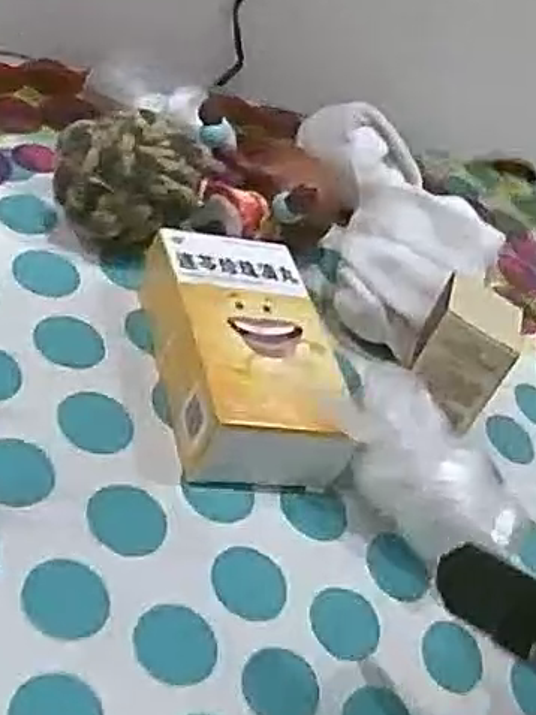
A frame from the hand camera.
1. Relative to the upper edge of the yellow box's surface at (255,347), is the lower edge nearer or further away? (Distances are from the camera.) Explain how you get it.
Normal (right, down, forward): x=0.39, y=-0.67, z=-0.63
Result: Nearer
